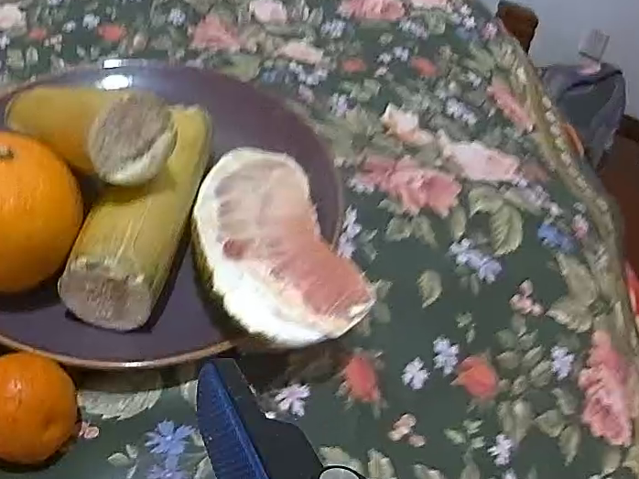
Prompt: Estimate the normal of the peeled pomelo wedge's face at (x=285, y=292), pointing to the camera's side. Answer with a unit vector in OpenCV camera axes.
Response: (0.11, -0.70, -0.70)

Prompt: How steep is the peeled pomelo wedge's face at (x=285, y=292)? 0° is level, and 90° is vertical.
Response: 9°

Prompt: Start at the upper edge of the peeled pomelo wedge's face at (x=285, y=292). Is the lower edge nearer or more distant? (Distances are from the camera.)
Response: Nearer

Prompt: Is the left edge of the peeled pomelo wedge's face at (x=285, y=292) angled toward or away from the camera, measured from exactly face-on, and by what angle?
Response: Toward by 6°

